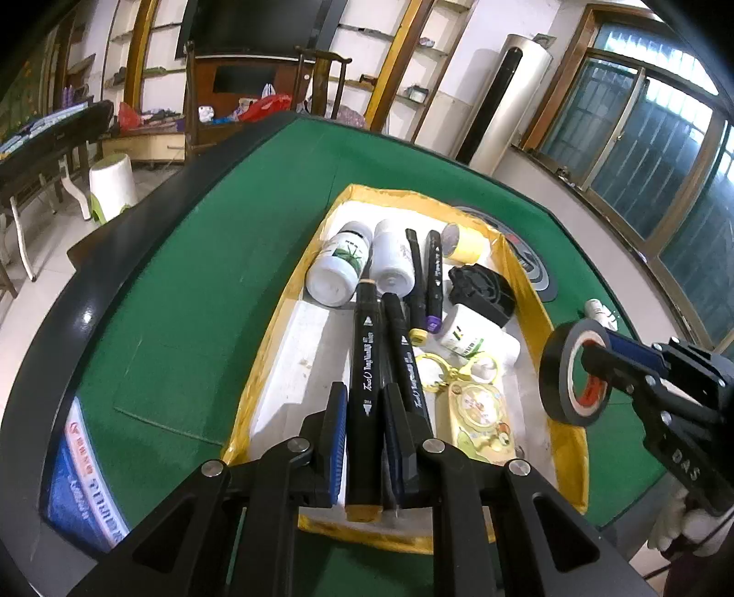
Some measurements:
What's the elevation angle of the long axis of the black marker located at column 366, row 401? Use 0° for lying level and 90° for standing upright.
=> 2 degrees
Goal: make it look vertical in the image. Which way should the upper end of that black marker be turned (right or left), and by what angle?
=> Turn it left by 1 degree
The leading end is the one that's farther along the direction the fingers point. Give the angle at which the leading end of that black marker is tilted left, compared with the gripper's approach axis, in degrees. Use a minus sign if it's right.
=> -2
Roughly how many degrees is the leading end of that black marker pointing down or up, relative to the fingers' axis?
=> Up by 32 degrees
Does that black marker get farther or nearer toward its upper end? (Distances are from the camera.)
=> Farther
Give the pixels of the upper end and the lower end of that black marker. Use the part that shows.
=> column 367, row 279 and column 363, row 521
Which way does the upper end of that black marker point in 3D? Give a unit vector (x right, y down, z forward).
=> [0.01, -0.69, 0.72]
